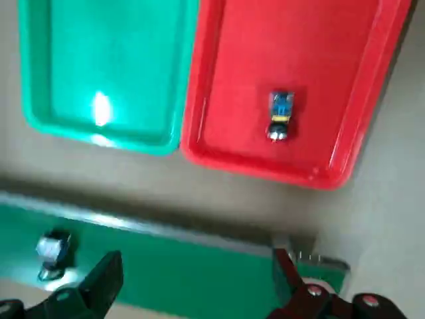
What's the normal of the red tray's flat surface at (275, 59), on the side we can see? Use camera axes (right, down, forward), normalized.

x=-0.11, y=0.25, z=-0.96

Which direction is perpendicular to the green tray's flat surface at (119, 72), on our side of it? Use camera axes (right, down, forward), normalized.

x=-0.12, y=0.25, z=-0.96

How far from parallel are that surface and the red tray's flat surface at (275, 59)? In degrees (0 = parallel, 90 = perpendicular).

0°

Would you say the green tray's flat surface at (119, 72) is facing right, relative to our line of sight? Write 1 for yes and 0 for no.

0

